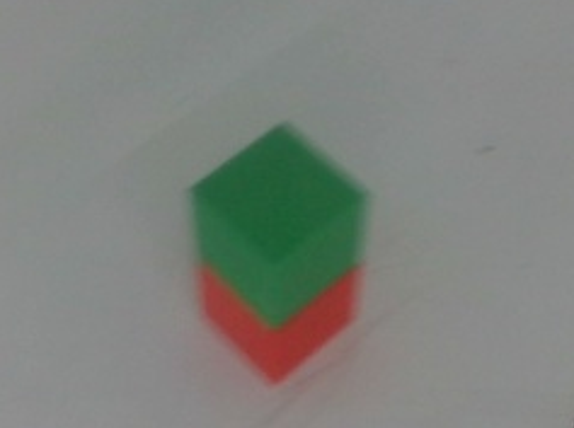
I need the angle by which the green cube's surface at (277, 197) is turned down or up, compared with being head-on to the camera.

up by 29°

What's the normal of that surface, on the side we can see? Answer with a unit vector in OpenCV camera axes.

x=0.04, y=-0.47, z=-0.88

